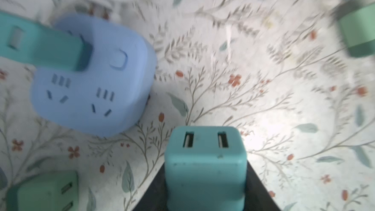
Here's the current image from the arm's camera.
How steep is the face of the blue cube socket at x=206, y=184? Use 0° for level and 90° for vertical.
15°
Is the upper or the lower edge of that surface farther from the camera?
Lower
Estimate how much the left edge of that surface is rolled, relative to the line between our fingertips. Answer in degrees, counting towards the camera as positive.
-1
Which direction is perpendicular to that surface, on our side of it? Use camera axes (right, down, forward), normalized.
[-0.13, 0.37, -0.92]
